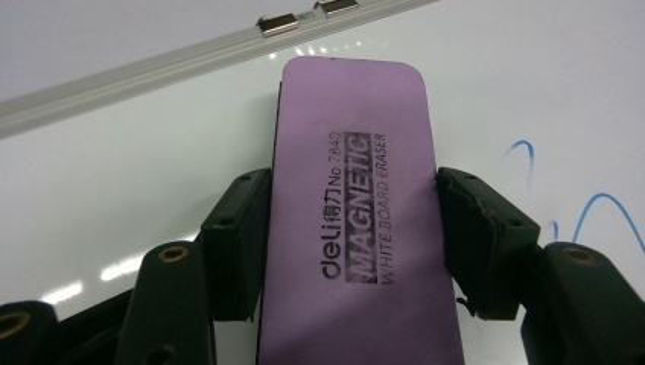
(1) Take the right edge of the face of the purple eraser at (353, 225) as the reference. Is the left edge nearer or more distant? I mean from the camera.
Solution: Nearer
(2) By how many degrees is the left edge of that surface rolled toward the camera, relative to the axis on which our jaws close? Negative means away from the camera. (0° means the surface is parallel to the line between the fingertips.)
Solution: 5
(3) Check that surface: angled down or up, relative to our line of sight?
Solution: Up
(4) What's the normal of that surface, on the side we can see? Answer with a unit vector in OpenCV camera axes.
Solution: x=0.08, y=-0.37, z=-0.92
